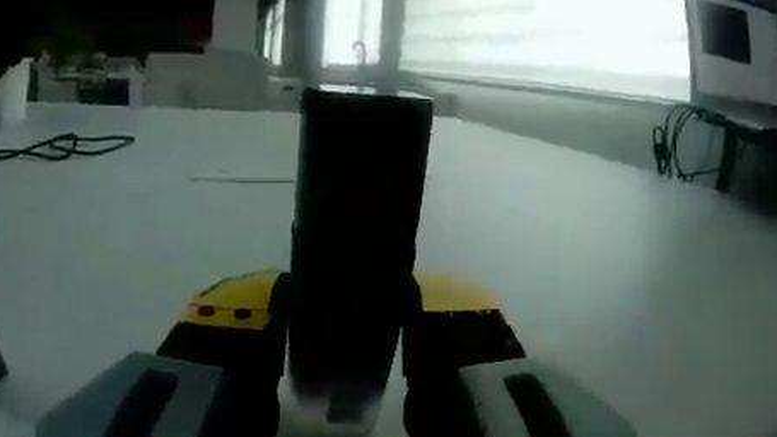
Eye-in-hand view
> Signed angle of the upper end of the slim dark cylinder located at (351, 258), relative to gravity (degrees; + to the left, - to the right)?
0
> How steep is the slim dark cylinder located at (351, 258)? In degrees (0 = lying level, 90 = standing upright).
86°
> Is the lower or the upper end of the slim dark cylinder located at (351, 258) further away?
lower
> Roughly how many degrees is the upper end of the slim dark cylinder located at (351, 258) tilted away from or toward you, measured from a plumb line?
4° away
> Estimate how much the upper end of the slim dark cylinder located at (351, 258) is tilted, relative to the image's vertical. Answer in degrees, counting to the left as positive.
-5
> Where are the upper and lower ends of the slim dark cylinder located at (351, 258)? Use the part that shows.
(363, 92) and (335, 419)
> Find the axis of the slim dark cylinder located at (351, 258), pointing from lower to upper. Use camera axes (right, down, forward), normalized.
(0.09, -0.94, -0.33)
